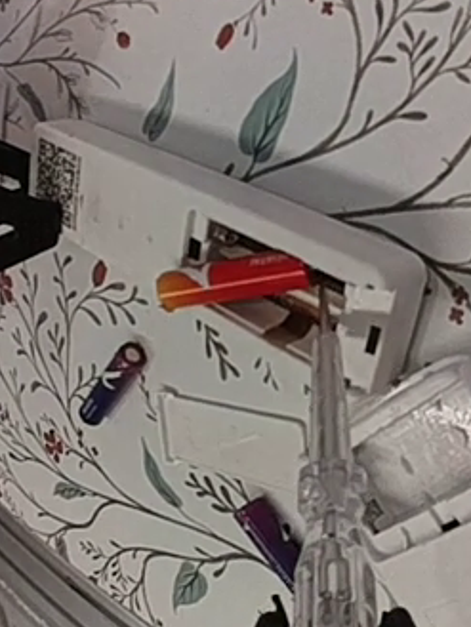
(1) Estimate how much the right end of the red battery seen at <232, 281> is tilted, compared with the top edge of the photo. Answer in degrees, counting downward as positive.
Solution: -9
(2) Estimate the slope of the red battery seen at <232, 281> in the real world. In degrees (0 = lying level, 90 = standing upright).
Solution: 15 degrees
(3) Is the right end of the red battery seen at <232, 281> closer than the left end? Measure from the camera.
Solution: Yes
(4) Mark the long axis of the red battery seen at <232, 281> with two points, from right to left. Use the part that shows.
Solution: <308, 269> and <157, 293>
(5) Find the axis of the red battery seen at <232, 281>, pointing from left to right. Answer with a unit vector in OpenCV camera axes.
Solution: x=0.87, y=-0.11, z=-0.49
